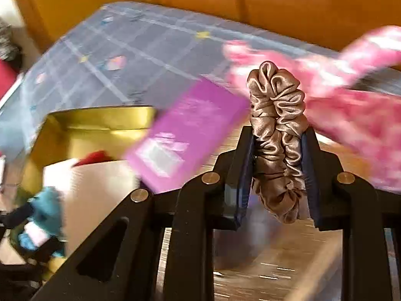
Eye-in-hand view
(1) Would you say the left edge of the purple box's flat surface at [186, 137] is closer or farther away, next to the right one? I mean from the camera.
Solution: farther away
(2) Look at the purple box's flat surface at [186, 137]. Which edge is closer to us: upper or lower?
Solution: the lower edge
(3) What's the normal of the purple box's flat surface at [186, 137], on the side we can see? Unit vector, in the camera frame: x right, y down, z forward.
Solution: x=-0.19, y=-0.36, z=-0.91
